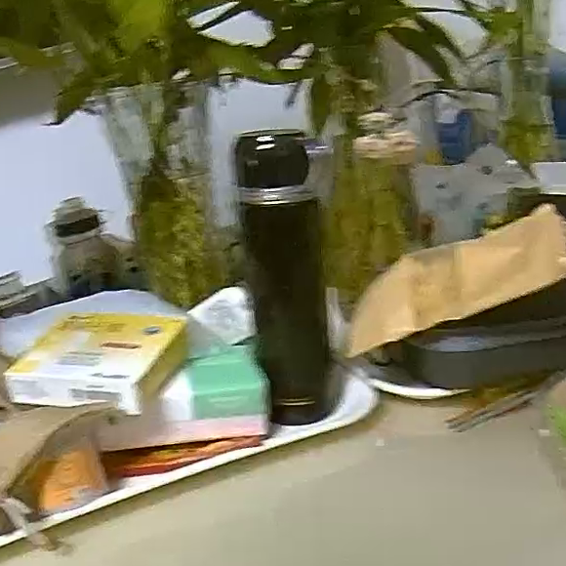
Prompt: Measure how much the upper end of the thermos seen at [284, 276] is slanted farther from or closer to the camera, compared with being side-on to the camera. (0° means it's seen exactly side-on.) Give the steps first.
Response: Ends: upper [263, 130]; lower [302, 425]
Axis, lower to upper (right, down, forward): [-0.11, -0.96, -0.27]
Result: closer by 16°

